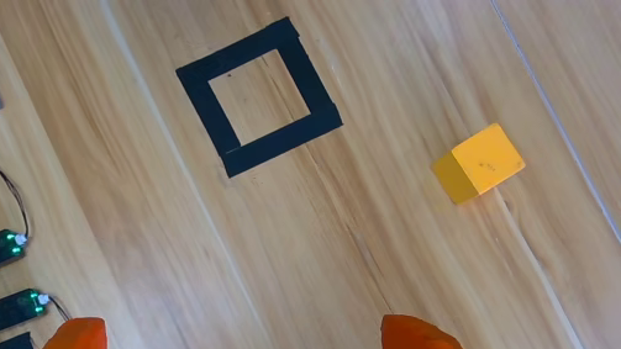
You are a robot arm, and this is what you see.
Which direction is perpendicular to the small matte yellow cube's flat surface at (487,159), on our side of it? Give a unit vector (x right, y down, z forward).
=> x=0.11, y=-0.30, z=-0.95
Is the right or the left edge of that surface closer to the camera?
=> Left.
